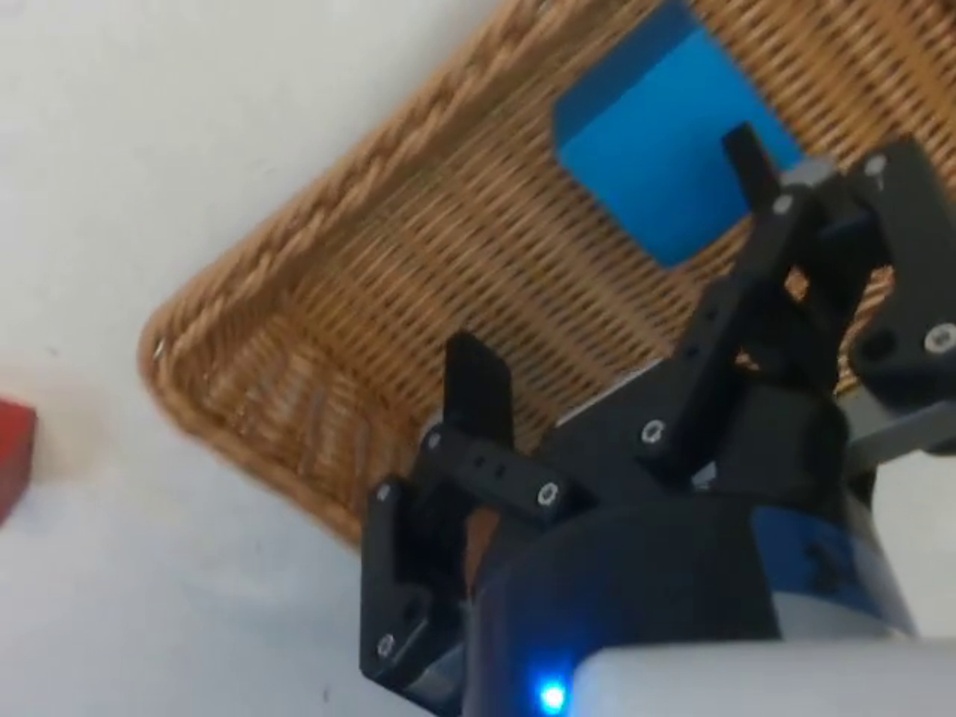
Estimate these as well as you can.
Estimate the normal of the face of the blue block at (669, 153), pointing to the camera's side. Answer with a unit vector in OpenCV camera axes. x=-0.11, y=0.56, z=-0.82
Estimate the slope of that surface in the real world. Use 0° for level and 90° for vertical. 3 degrees
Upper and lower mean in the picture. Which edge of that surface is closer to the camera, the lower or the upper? upper
